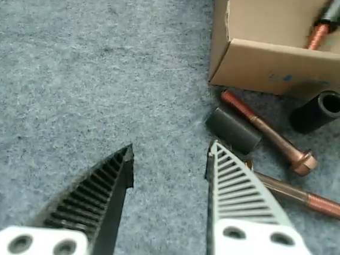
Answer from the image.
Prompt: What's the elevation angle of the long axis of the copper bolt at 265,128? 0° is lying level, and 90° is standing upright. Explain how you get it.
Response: Ends: left 223,91; right 312,170
Axis, right to left (right, down, forward): x=-0.65, y=-0.70, z=0.28
Up: x=0.08, y=-0.32, z=-0.94
Result: 6°.

